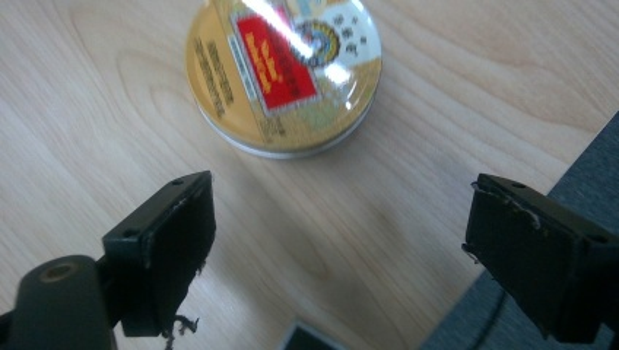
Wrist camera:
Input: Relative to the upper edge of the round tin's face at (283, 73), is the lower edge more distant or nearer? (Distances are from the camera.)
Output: Nearer
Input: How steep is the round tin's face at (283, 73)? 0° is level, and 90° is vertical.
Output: 1°
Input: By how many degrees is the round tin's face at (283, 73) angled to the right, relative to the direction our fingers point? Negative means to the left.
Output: 2
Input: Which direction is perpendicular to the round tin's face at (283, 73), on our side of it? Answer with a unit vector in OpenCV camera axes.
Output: [0.04, -0.15, -0.99]
